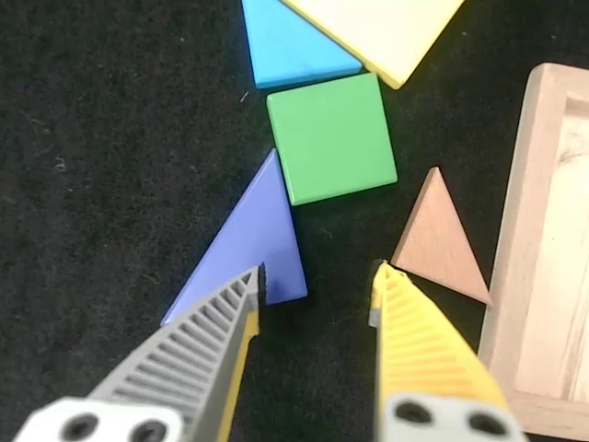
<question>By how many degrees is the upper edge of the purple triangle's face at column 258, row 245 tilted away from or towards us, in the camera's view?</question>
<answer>5 degrees towards us.</answer>
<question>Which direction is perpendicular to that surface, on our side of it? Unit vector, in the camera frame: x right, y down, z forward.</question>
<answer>(0.07, 0.02, -1.00)</answer>
